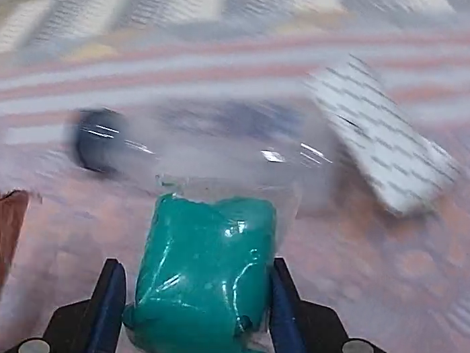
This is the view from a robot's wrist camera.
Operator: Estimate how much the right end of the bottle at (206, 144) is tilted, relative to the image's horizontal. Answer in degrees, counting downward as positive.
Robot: -2
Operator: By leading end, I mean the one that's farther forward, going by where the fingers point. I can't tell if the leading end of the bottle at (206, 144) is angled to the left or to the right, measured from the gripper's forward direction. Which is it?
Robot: to the left
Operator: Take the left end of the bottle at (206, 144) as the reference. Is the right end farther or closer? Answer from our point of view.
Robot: closer
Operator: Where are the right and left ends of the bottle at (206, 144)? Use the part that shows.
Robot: (339, 141) and (73, 149)
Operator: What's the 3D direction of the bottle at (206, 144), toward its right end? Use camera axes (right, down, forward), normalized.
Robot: (0.96, 0.00, -0.27)
